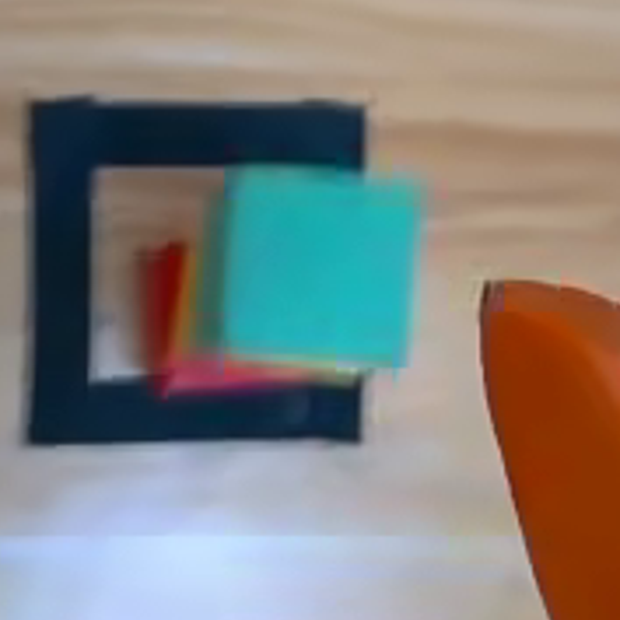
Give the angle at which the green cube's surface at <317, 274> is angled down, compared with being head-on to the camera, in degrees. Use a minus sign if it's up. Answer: 1
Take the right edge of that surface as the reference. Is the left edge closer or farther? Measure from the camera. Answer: Closer.
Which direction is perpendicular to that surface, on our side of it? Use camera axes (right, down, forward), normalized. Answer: [0.20, 0.04, -0.98]
